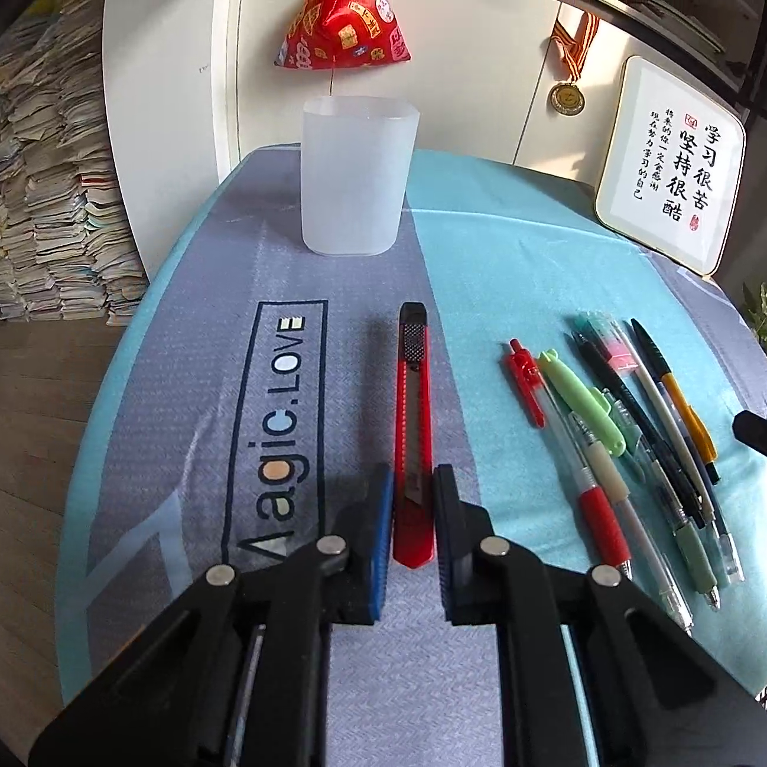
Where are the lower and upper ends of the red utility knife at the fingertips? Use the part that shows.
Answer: 413,568 and 413,302
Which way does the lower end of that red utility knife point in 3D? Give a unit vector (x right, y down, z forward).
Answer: [-0.06, 0.73, -0.68]
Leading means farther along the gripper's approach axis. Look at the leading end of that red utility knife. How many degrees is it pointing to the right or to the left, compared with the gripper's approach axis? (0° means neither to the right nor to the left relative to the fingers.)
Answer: 0°
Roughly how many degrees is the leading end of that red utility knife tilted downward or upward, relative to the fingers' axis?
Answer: 32° up
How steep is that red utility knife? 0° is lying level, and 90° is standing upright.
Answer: 7°
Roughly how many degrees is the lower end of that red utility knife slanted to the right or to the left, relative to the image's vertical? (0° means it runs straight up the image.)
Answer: 0°
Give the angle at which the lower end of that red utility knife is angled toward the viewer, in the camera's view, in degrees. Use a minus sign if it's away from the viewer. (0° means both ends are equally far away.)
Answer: 41
